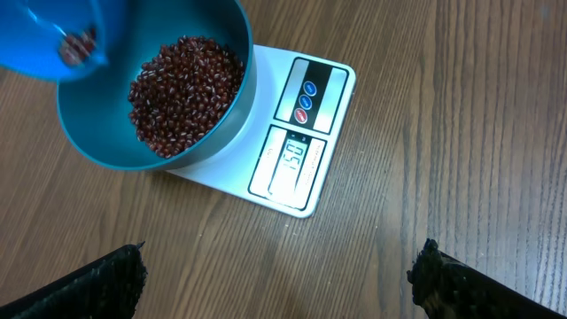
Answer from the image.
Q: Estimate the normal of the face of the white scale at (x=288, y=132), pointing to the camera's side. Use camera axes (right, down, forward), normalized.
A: x=-0.13, y=-0.20, z=-0.97
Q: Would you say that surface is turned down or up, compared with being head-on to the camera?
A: Up
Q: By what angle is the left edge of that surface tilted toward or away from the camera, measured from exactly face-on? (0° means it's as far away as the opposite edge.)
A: Away by 7°
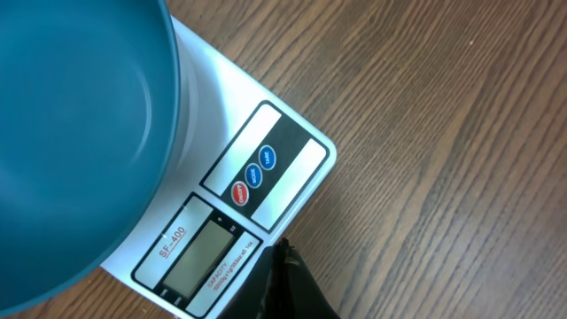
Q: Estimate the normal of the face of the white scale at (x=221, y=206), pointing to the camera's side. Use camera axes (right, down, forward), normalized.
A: x=0.10, y=0.08, z=-0.99
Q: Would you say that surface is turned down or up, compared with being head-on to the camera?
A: Down
